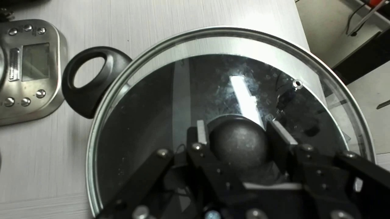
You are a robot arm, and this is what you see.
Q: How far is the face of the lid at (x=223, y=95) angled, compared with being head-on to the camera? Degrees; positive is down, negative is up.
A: -18
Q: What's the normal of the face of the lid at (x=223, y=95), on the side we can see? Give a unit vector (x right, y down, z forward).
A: (-0.03, -0.24, -0.97)
